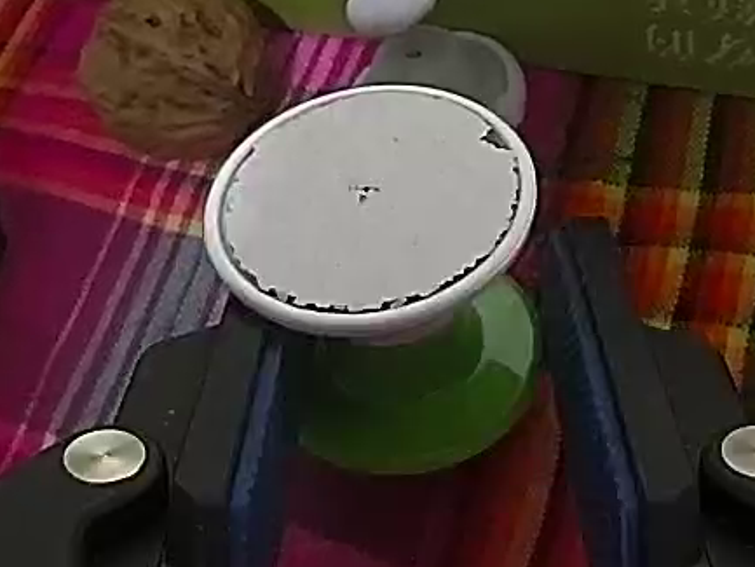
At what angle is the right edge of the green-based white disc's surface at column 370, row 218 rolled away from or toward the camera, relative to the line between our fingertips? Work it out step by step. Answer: Normal (right, down, forward): (-0.17, -0.56, -0.81)
Line between the fingertips: (1.00, 0.01, -0.03)
Result: Toward the camera by 9°.
